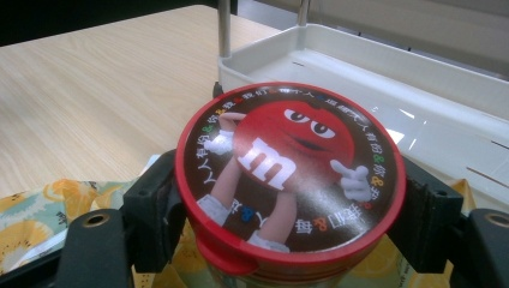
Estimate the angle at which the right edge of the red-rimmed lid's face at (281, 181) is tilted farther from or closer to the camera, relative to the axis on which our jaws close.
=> 2° farther from the camera
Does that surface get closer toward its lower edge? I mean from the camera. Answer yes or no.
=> Yes
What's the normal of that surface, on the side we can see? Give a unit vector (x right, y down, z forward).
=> [0.04, -0.65, -0.76]
